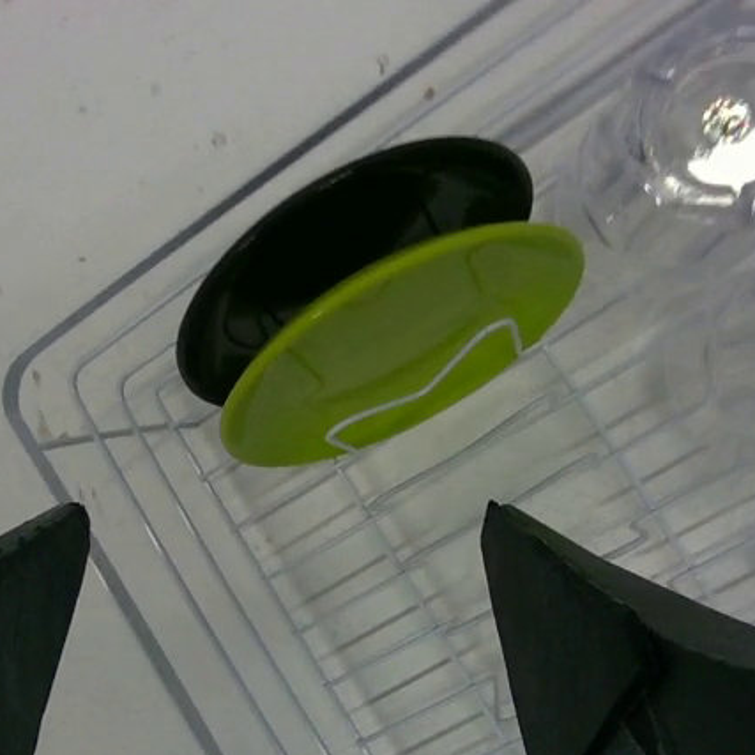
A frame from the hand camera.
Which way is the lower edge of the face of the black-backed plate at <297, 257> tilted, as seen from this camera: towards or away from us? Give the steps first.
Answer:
Normal (right, down, forward): x=0.41, y=0.76, z=-0.51
Result: away
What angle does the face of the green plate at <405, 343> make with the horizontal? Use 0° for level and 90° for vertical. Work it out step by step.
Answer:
Normal (right, down, forward): x=0.43, y=0.77, z=-0.47
Up: x=-0.14, y=-0.03, z=-0.99
Result: 67 degrees
